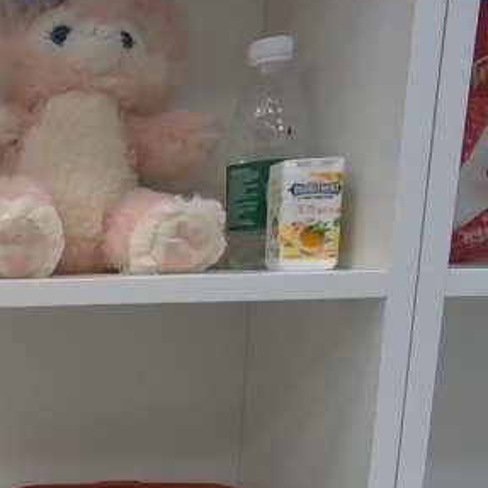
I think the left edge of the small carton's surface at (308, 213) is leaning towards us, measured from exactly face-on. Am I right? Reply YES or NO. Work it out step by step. Normal (right, down, forward): (0.22, -0.01, -0.98)
Result: YES
